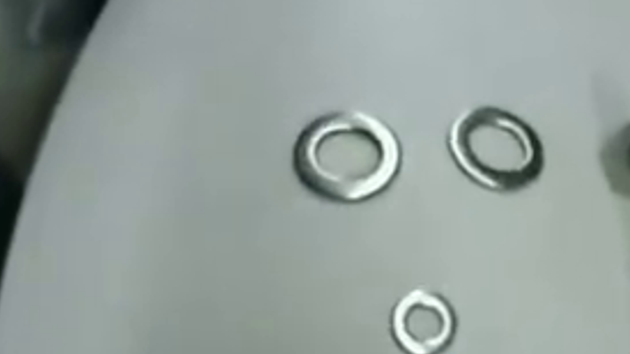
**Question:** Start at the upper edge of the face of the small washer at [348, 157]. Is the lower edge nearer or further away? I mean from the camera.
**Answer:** nearer

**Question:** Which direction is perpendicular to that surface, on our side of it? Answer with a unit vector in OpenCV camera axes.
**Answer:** x=-0.04, y=-0.56, z=-0.83

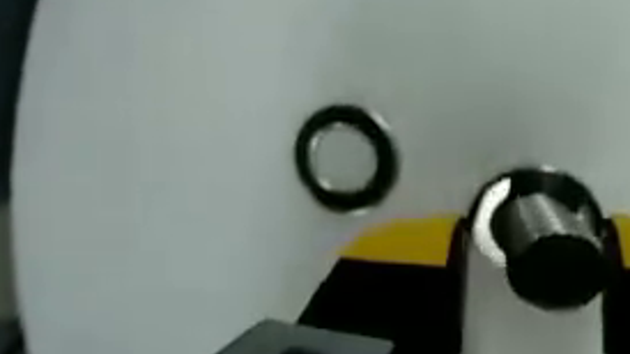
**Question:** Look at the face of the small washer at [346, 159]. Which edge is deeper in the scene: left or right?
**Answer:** left

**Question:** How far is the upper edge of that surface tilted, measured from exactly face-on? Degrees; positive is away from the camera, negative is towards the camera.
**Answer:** -5

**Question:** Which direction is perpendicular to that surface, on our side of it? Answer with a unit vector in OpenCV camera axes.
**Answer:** x=-0.34, y=0.11, z=-0.93

